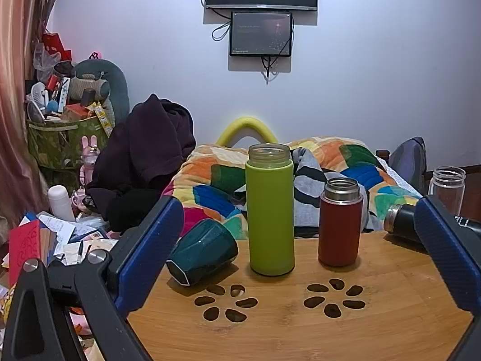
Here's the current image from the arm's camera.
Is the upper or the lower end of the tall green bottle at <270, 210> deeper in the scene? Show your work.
Ends: upper <270, 143>; lower <270, 275>
Axis, lower to upper (right, down, forward): (-0.01, -0.95, -0.31)
Result: The lower end.
